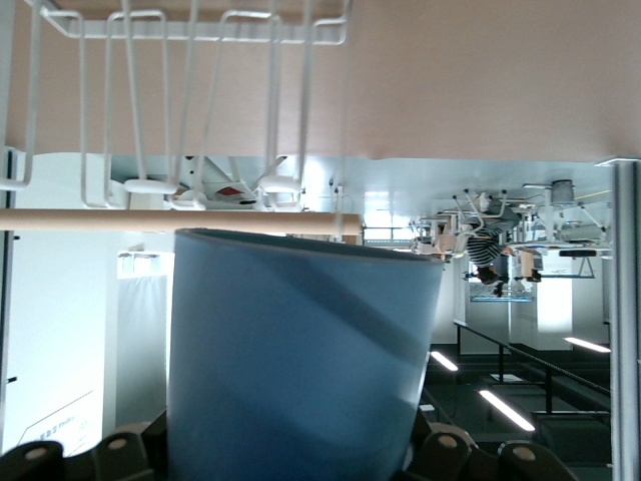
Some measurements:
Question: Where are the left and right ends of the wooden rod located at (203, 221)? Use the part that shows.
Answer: (0, 218) and (361, 224)

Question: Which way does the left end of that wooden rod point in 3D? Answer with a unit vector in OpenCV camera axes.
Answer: (-1.00, -0.02, 0.00)

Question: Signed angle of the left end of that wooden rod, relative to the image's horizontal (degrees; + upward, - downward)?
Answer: 1

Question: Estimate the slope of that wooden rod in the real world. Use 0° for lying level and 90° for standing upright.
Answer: 1°

